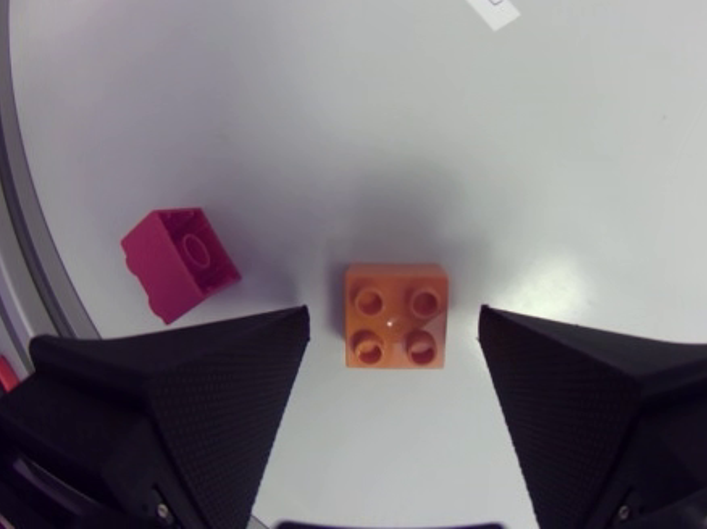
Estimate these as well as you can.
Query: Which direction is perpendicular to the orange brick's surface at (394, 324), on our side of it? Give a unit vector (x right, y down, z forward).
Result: (-0.09, 0.14, -0.99)
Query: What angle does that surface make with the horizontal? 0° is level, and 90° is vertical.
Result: 3 degrees.
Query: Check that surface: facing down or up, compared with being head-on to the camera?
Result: Down.
